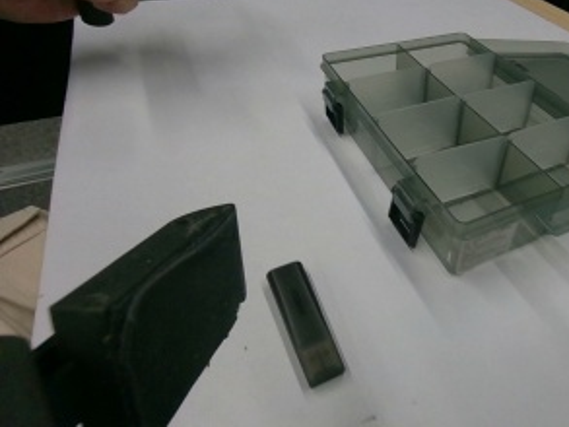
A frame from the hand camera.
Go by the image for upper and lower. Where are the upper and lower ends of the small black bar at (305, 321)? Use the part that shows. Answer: (283, 265) and (328, 380)
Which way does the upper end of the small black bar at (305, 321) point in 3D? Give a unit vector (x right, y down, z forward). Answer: x=-0.28, y=-0.67, z=0.69
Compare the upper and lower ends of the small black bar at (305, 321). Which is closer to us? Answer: Lower
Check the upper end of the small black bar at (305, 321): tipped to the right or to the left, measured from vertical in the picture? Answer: Left
